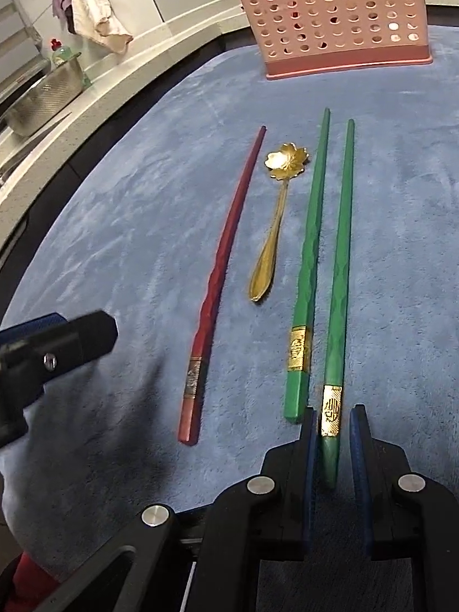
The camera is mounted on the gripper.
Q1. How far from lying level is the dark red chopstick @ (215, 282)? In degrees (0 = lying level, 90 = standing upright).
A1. 1°

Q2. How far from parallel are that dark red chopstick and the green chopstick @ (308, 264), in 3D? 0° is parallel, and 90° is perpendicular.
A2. 1°

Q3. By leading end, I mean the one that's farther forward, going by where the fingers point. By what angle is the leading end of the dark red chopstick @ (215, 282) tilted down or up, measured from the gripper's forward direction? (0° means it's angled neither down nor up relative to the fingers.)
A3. up by 49°

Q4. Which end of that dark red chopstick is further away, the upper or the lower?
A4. the upper end

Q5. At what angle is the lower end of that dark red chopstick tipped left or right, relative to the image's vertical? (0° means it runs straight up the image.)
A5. left by 14°

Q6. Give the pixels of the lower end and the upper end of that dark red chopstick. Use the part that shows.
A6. (186, 444) and (264, 126)

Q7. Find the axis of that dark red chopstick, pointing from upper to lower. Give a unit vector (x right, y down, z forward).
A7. (-0.17, 0.86, -0.49)

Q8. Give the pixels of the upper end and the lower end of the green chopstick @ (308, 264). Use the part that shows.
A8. (327, 108) and (293, 422)

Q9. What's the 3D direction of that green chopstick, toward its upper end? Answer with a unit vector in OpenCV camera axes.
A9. (0.19, -0.85, 0.50)

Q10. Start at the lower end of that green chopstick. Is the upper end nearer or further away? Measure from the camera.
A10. further away

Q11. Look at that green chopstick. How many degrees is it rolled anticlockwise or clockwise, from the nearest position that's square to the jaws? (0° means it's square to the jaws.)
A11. clockwise by 3°

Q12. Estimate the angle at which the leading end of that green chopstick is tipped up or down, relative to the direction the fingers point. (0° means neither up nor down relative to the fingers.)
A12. up by 48°

